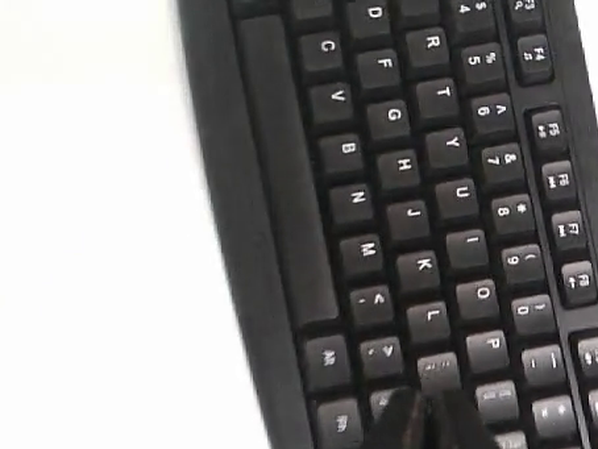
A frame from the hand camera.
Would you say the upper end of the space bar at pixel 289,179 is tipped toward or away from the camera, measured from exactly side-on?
Away from the camera.

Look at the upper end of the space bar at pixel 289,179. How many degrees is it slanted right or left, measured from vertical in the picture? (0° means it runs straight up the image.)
11° left.

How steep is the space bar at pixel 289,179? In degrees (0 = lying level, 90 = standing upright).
1°.

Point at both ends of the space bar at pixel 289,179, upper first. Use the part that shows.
258,17 and 317,325

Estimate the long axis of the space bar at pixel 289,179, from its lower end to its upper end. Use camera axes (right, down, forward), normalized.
(-0.17, -0.98, 0.14)

